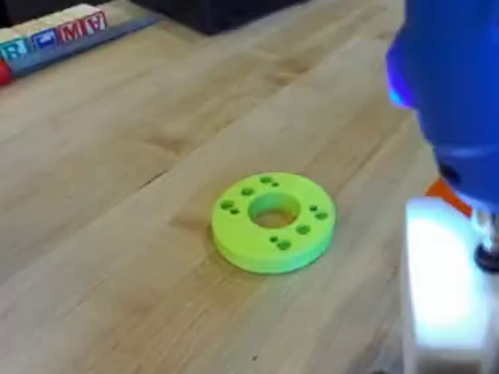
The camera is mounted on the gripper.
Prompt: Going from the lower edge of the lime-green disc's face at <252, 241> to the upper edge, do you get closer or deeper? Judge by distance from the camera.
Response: Deeper.

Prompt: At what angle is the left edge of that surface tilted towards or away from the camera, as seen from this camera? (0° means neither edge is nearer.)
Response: Away by 4°.

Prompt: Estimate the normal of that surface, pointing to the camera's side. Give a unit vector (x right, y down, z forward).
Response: [-0.05, -0.73, -0.68]

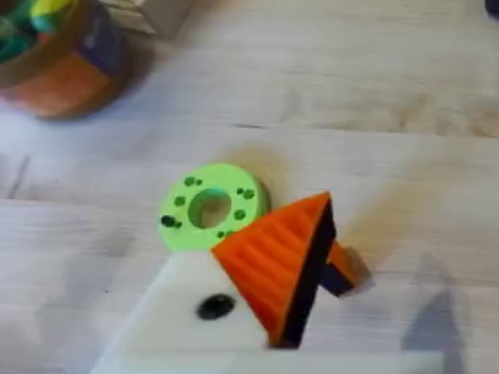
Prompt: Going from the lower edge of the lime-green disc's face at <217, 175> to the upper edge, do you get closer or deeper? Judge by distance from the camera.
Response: Deeper.

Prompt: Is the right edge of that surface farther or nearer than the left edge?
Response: Nearer.

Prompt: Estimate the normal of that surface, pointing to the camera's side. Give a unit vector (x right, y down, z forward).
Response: [-0.39, -0.38, -0.84]

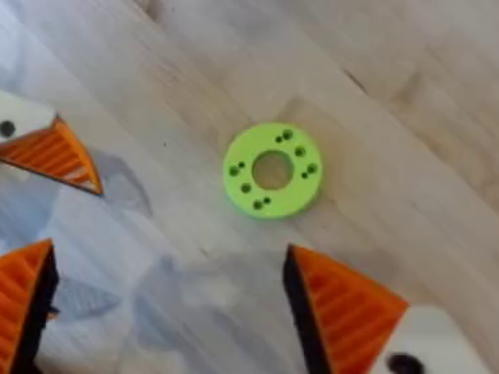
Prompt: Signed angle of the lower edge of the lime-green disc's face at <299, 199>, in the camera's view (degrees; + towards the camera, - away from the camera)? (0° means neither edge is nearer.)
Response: 5

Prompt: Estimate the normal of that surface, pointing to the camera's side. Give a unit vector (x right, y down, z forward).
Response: [0.06, -0.11, -0.99]

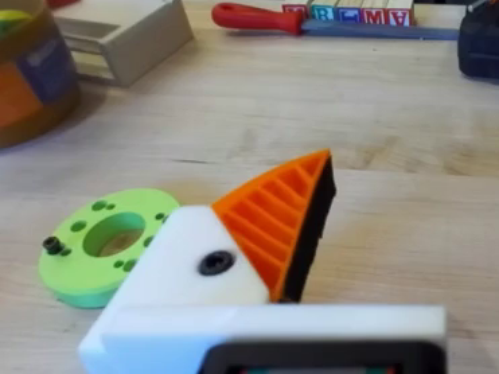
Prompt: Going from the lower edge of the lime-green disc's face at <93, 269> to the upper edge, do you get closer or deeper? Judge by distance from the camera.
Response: Deeper.

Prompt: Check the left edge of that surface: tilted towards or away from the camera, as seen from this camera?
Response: Away.

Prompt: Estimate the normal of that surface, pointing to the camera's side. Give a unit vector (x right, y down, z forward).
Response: [-0.24, -0.69, -0.69]

